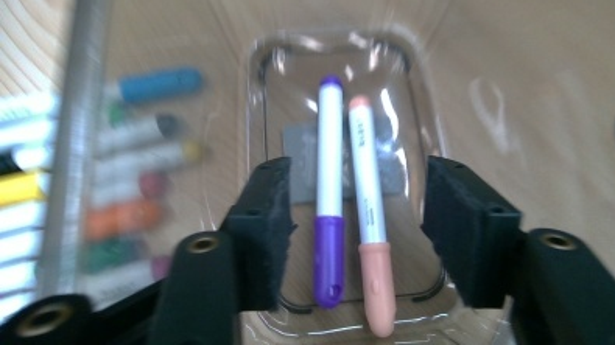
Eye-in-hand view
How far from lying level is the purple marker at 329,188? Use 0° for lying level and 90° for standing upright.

4 degrees

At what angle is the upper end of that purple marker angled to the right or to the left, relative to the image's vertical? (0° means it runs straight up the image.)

0 degrees

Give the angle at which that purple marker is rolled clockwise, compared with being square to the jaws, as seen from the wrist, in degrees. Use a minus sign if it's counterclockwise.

0

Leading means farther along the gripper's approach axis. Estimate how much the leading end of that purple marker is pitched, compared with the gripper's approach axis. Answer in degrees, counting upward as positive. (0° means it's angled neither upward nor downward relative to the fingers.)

52

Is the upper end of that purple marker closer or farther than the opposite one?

farther

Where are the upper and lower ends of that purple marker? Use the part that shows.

330,76 and 329,307

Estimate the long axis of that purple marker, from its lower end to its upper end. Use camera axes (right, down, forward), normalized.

x=0.03, y=-0.95, z=0.31

